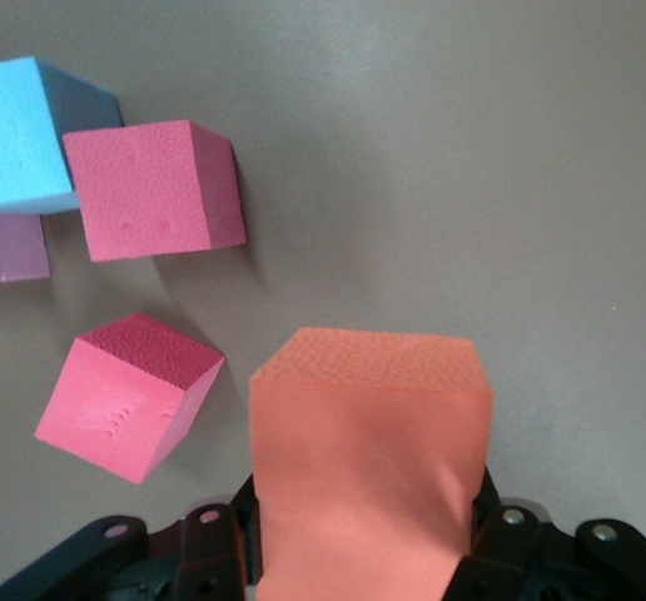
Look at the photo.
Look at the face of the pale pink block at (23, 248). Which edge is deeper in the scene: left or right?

The right edge

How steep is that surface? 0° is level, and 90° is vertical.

89 degrees

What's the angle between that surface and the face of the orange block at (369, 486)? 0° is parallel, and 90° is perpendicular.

89 degrees

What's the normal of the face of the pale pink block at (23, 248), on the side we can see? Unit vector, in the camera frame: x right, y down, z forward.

[0.98, -0.05, -0.18]

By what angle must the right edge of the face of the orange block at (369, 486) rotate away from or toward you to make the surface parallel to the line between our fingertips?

Turn it toward me by 1 degree

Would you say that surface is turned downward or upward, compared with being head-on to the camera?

Downward

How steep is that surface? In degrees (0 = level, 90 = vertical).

1 degree

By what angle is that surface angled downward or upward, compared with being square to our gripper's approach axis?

Downward by 8 degrees

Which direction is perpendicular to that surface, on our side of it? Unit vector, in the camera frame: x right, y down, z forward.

[-0.15, 0.21, -0.97]

